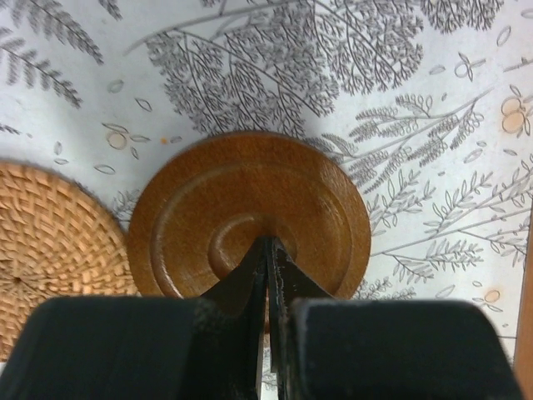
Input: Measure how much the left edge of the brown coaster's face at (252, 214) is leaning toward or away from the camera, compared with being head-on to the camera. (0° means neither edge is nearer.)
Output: 4 degrees toward
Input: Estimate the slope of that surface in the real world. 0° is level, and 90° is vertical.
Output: 3 degrees
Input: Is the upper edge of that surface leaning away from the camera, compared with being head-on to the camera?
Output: No
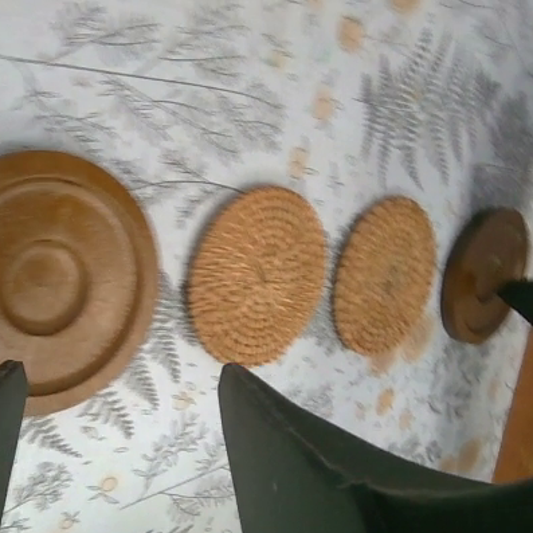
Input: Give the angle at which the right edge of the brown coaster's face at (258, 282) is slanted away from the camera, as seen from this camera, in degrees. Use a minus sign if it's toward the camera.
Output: 45
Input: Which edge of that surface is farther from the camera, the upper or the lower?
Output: Lower
